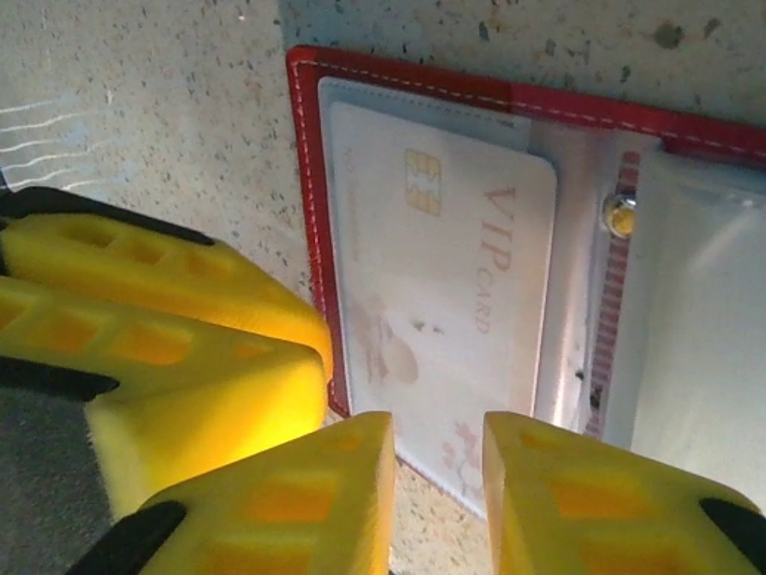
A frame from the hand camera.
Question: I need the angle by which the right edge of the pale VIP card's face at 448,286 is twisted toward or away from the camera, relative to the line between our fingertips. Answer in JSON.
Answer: {"direction": "toward", "degrees": 43}

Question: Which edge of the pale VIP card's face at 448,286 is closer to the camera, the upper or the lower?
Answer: the upper edge

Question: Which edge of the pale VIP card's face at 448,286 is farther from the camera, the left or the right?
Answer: the left edge

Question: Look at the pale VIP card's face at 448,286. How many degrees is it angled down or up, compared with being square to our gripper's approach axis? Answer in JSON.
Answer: {"direction": "down", "degrees": 2}

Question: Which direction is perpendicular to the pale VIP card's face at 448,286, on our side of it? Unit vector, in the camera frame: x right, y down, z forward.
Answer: [-0.73, 0.41, -0.54]

